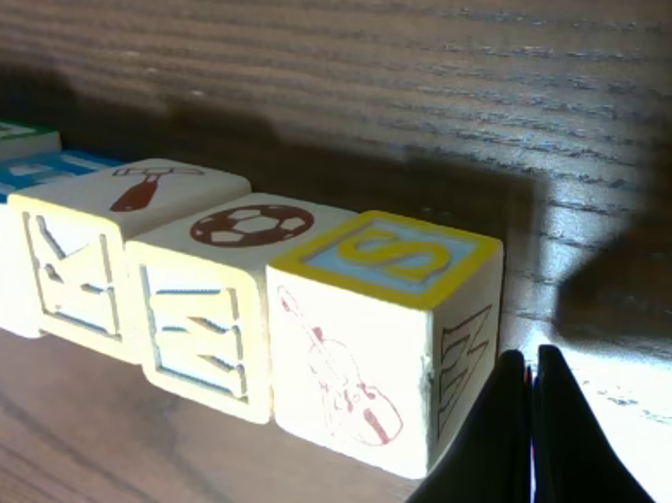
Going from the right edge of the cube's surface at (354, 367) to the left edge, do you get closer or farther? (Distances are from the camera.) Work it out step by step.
Normal (right, down, forward): (-0.60, 0.34, -0.72)
Result: farther
